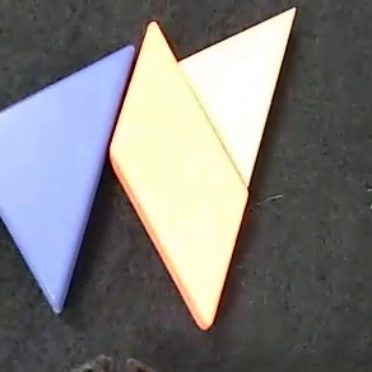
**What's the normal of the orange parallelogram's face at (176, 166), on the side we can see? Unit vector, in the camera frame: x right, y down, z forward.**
(0.13, -0.27, -0.95)

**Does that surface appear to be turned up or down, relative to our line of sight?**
up

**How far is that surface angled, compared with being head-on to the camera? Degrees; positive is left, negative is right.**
-7

